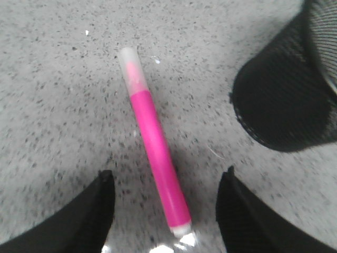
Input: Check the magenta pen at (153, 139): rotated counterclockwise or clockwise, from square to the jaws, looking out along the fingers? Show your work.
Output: Ends: upper (126, 47); lower (182, 236)
Axis, lower to upper (right, down, forward): [-0.30, -0.94, 0.15]
Fingers: [-0.01, -0.39, 0.92]
Result: counterclockwise
